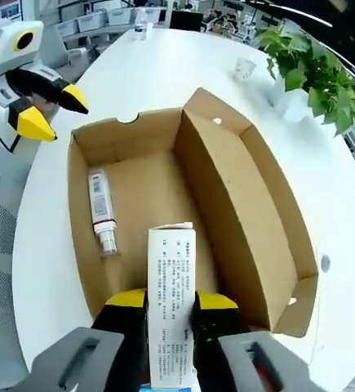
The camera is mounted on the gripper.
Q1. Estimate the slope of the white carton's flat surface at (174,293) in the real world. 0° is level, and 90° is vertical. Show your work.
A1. Normal (right, down, forward): [0.08, -0.32, -0.94]
Up: [0.15, -0.41, -0.90]
Result: 7°

